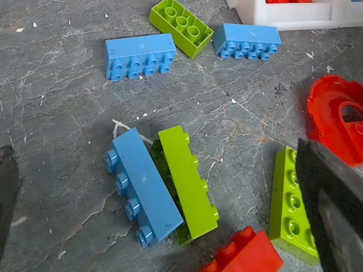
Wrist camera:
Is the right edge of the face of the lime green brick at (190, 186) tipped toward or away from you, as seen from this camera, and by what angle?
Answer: Away by 15 deg
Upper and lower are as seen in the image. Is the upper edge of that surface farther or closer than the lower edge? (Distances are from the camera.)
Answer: Farther
